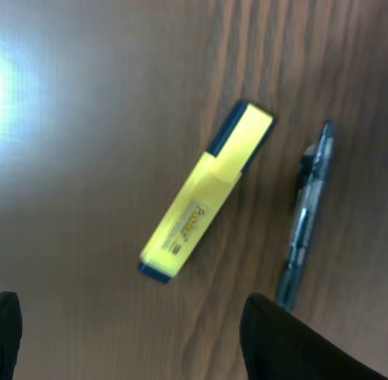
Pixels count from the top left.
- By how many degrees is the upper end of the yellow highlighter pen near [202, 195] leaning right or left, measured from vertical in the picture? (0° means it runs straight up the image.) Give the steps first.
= Ends: upper [259, 108]; lower [148, 277]
Result: right by 33°
